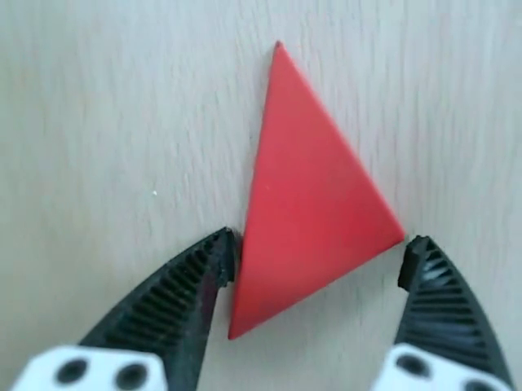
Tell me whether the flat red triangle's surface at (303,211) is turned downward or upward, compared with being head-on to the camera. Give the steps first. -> Normal (right, down, forward): (0.06, 0.32, -0.94)
Result: Down.
